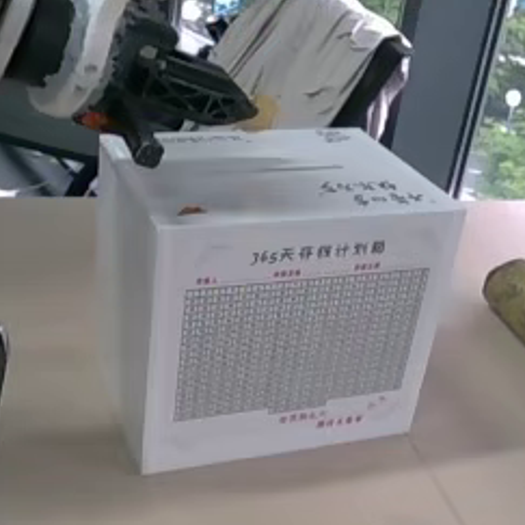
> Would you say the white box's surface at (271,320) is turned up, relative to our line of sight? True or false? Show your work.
Normal (right, down, forward): (0.37, 0.32, -0.87)
Result: False
